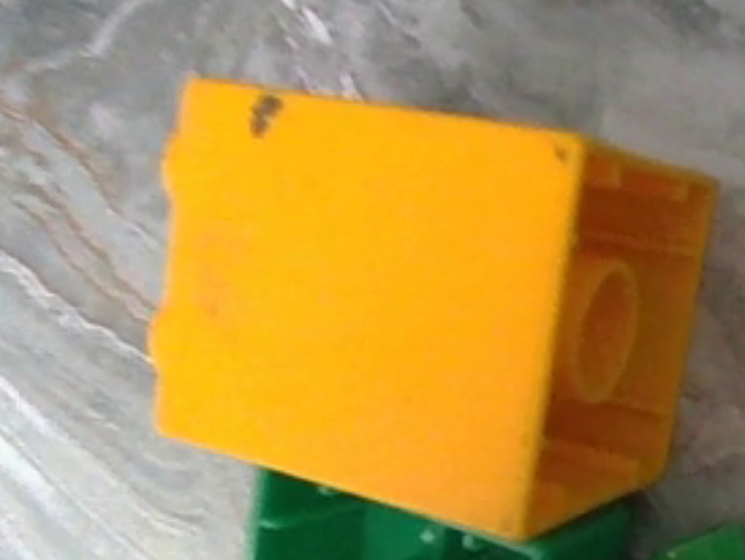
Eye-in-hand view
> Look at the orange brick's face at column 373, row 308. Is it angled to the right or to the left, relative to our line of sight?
To the left
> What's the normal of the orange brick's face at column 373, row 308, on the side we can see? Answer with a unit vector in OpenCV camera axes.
x=-0.58, y=-0.01, z=-0.81
